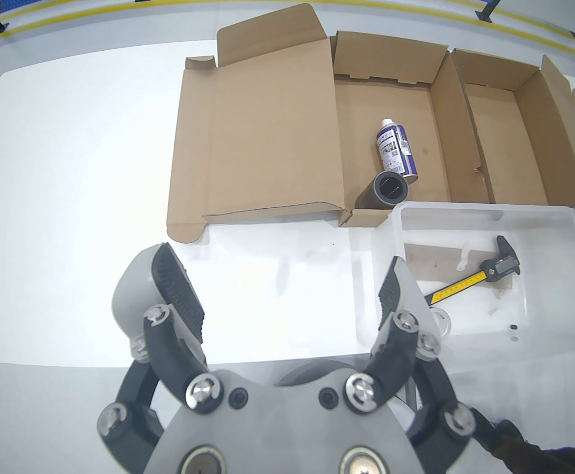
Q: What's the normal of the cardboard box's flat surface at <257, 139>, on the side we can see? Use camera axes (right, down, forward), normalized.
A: x=-0.19, y=-0.22, z=-0.95
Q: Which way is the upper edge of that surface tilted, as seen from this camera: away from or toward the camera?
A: Away.
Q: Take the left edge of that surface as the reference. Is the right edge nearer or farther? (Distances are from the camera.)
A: Nearer.
